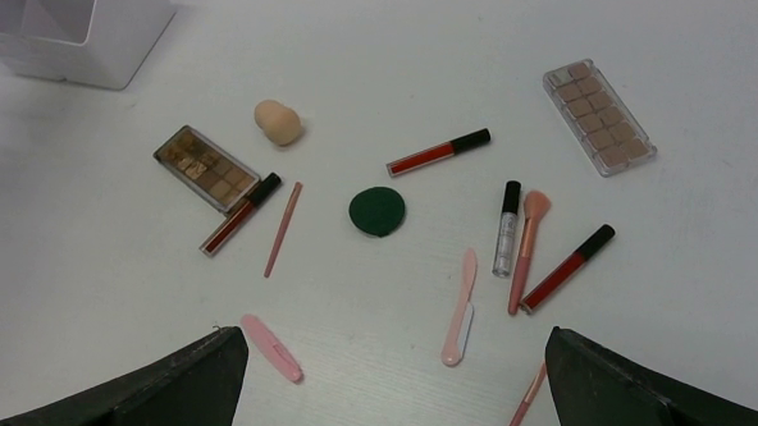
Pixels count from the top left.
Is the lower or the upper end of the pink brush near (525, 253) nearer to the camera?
the lower end
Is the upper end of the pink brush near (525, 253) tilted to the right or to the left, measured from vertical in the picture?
to the right
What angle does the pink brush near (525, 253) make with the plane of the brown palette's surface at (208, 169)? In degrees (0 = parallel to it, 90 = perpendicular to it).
0 degrees
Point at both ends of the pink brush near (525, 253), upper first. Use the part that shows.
(538, 191) and (511, 314)
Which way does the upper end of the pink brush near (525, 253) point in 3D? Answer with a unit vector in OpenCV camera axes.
[0.30, -0.85, 0.43]
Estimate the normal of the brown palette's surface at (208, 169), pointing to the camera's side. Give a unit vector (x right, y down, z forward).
[-0.17, -0.49, -0.85]
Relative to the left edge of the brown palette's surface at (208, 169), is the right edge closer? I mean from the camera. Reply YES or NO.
YES
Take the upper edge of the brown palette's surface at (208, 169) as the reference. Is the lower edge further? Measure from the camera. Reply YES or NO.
NO
